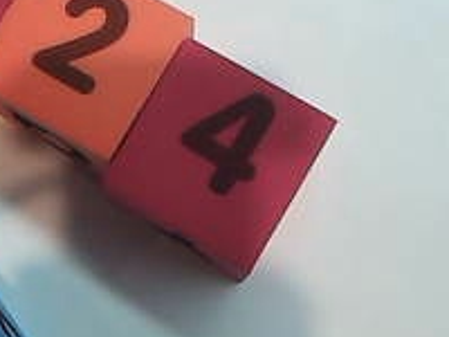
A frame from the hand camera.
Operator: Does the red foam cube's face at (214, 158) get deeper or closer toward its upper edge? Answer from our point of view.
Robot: Deeper.
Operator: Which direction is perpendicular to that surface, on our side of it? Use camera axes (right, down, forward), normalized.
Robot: x=0.05, y=-0.15, z=-0.99
